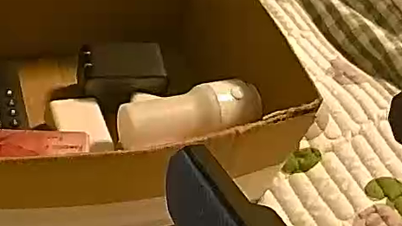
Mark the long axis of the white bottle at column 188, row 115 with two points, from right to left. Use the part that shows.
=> column 260, row 95 and column 115, row 132
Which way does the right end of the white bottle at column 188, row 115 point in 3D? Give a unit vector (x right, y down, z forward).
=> (0.92, -0.22, 0.32)
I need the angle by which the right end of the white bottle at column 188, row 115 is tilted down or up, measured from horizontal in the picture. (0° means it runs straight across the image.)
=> Up by 15 degrees
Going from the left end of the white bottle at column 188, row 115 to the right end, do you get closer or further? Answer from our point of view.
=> Further
